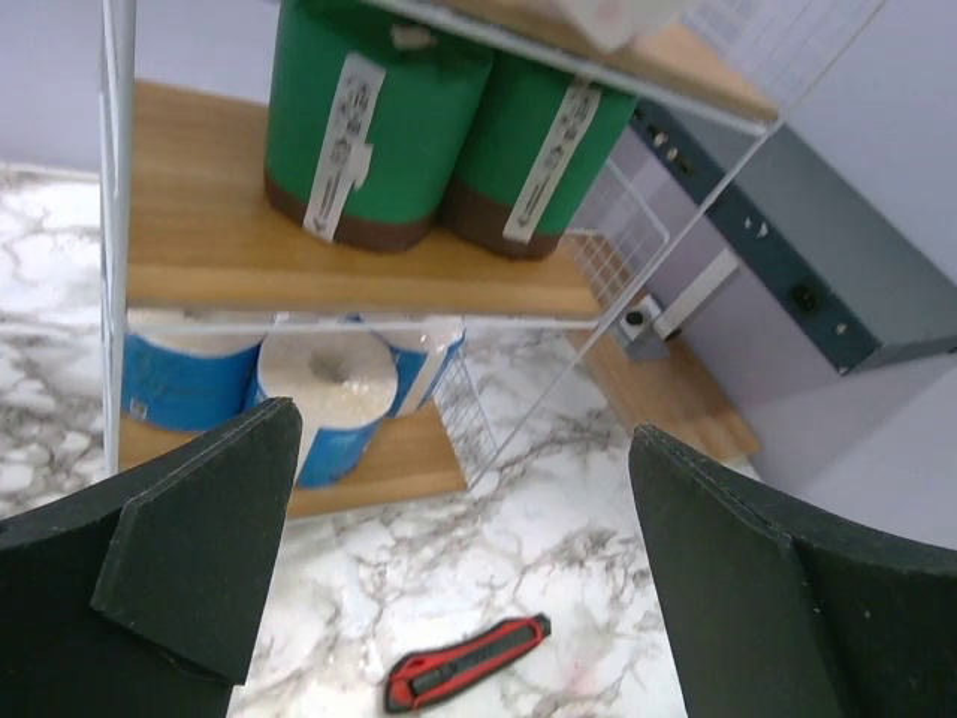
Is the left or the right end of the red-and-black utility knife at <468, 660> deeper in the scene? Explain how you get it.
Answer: Ends: right <550, 625>; left <381, 697>
Axis, left to right (right, down, forward): (0.80, -0.05, 0.59)
Result: right
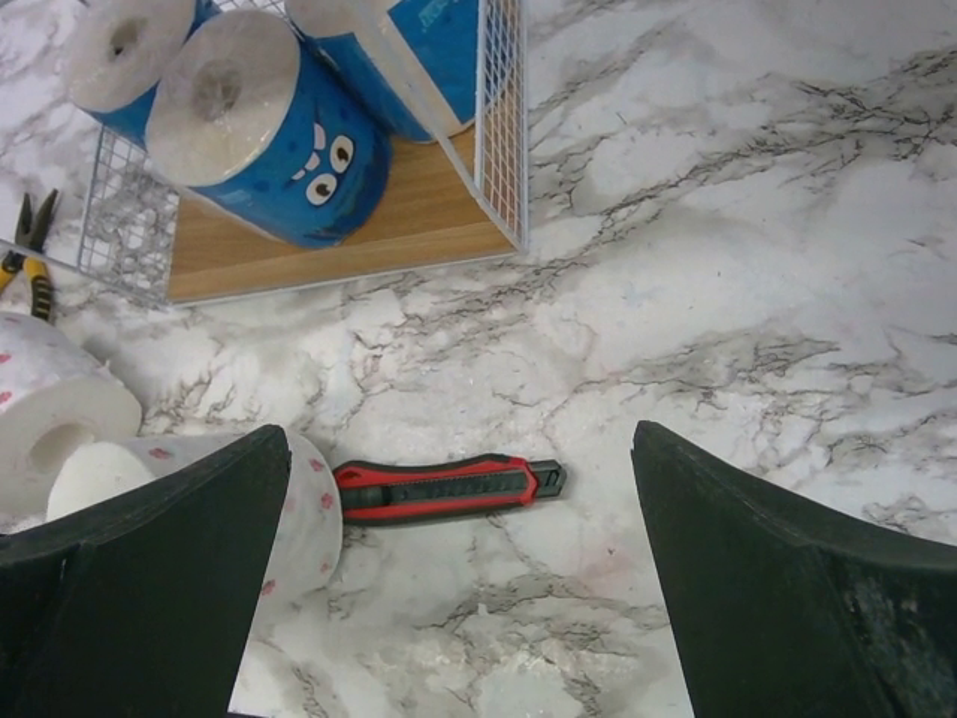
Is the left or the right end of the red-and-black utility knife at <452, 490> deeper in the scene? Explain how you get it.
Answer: Ends: right <566, 477>; left <335, 502>
Axis, left to right (right, down, forward): (0.94, -0.17, -0.31)
Result: left
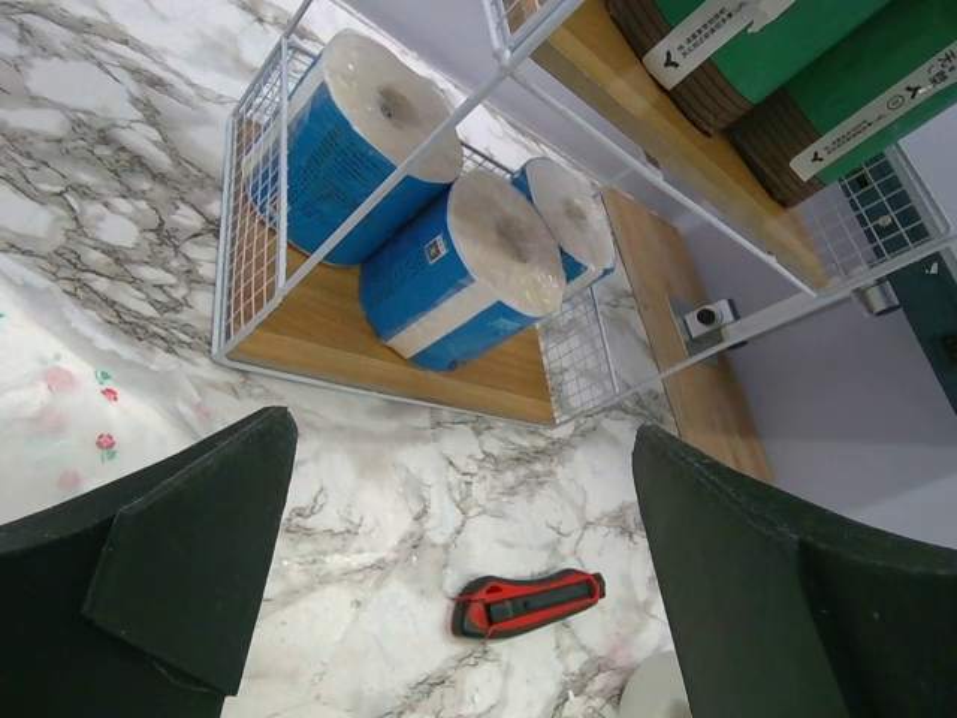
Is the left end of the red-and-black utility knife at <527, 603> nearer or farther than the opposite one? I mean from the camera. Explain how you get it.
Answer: Ends: left <450, 619>; right <604, 585>
Axis, right to left (right, down, forward): (-0.72, -0.14, -0.68)
Result: nearer
